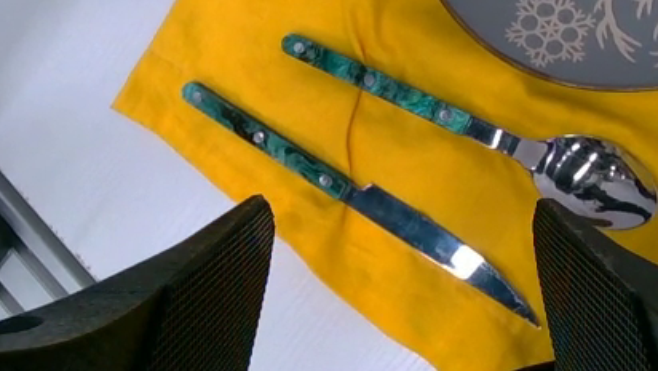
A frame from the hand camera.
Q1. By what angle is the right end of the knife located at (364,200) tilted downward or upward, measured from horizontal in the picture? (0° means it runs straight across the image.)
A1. down by 32°

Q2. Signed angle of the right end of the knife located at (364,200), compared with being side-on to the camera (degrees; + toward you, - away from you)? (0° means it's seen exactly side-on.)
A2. 14

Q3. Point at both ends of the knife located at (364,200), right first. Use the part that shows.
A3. (545,312) and (183,88)

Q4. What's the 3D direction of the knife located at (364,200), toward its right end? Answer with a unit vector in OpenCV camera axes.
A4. x=0.81, y=0.51, z=-0.28

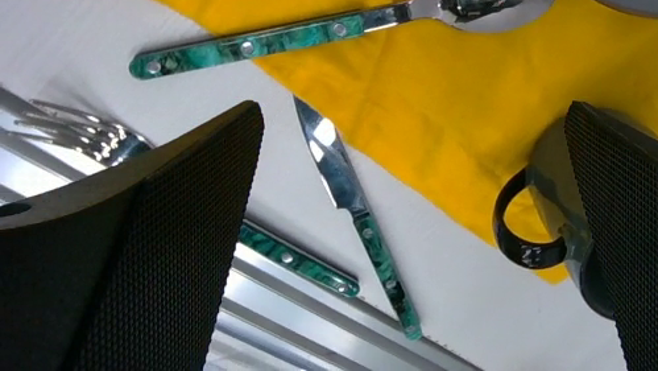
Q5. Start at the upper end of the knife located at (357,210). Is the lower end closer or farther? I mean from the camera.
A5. farther

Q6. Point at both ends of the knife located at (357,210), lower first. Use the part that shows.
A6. (418,338) and (301,93)

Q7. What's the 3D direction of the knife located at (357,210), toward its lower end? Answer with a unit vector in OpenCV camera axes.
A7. x=0.39, y=0.76, z=0.52

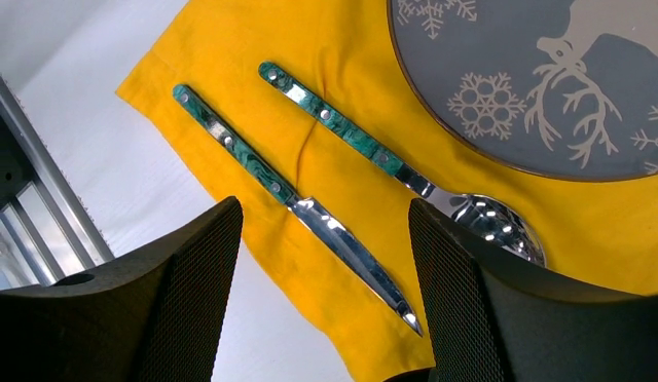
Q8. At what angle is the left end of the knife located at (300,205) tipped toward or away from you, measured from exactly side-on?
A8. away by 8°

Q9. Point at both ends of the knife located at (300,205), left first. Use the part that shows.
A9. (174,87) and (428,326)

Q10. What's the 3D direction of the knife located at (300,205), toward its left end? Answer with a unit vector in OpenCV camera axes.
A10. x=-0.73, y=-0.67, z=0.09

